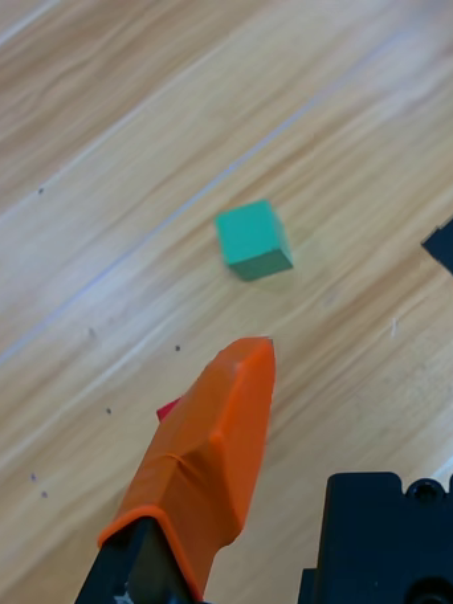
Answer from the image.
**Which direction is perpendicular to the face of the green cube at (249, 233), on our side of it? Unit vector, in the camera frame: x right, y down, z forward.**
x=-0.36, y=-0.26, z=-0.89

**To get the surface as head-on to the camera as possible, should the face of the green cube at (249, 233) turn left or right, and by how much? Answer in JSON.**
{"turn": "right", "degrees": 20}

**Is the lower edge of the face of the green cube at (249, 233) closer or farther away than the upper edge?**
closer

